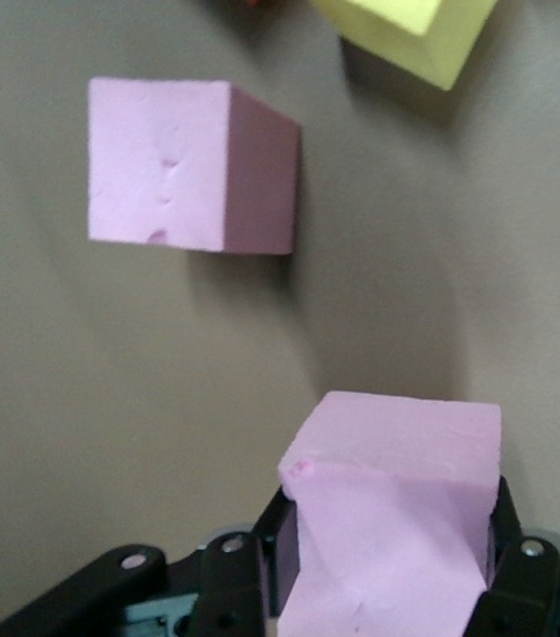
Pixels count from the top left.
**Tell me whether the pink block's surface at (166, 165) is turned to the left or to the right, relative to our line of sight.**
left

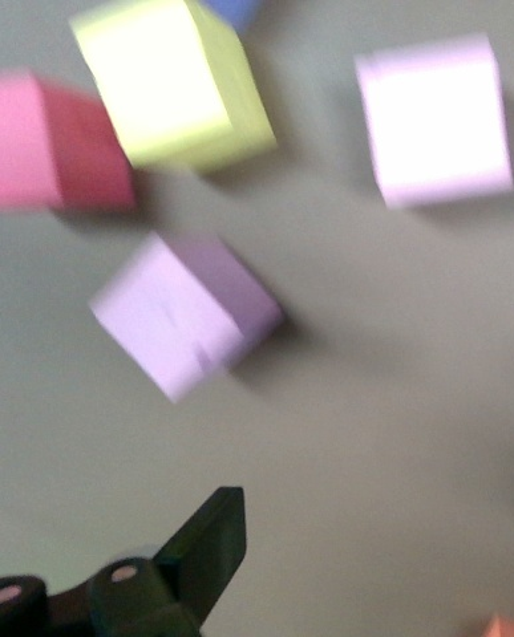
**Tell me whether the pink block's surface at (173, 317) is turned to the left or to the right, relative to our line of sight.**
left

